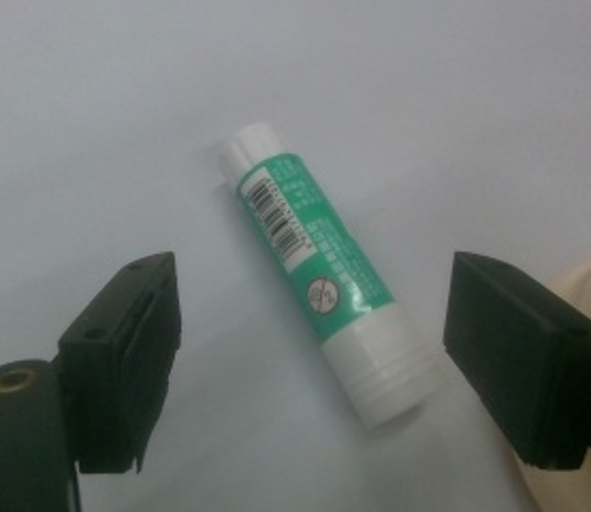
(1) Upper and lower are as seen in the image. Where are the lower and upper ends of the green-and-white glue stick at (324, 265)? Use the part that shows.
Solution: (410, 407) and (241, 130)
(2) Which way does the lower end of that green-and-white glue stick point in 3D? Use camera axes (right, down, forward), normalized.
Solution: x=0.48, y=0.81, z=-0.34
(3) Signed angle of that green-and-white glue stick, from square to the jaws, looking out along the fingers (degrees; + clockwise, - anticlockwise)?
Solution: -35
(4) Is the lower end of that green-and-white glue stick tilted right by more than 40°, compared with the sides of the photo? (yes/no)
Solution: No
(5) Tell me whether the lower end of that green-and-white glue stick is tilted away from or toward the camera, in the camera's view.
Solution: Toward the camera
